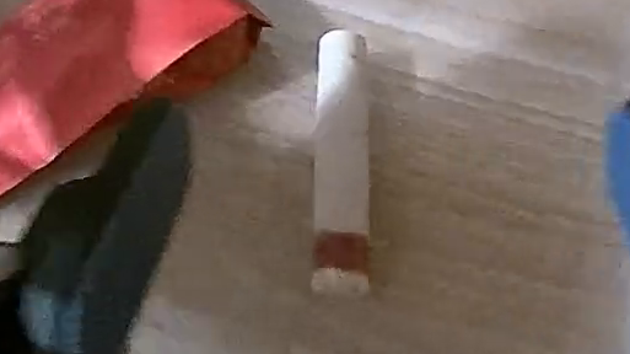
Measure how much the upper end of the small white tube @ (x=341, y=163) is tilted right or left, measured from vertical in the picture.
left by 1°
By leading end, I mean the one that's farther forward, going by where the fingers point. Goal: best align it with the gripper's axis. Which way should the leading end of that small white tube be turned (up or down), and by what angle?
turn it down by 32°
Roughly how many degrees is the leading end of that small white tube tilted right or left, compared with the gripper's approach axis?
left by 3°
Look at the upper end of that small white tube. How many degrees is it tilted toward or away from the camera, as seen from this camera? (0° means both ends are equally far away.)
away by 26°
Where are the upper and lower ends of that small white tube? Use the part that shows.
(x=340, y=30) and (x=343, y=295)
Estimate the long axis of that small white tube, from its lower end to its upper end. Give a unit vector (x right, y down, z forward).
(0.01, -0.91, 0.41)
